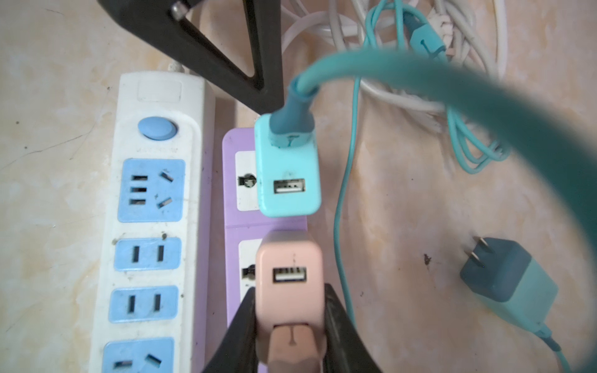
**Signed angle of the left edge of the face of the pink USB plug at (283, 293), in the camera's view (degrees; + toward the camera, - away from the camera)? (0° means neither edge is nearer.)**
1

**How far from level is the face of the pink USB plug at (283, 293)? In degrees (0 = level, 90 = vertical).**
5°

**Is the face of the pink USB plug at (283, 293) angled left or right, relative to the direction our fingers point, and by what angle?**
3° right

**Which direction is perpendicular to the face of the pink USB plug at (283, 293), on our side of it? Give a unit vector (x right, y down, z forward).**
[0.09, -0.13, -0.99]

